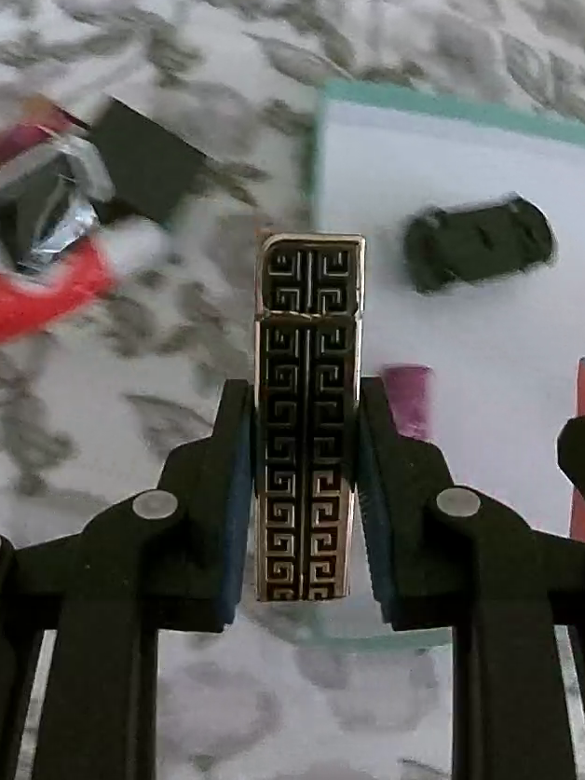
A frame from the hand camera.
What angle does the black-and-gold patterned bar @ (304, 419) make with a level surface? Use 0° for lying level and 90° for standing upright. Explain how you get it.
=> Ends: lower (306, 603); upper (302, 233)
Axis, upper to lower (right, down, forward): x=0.01, y=0.97, z=0.23
Up: x=0.17, y=-0.18, z=-0.97
Result: 23 degrees
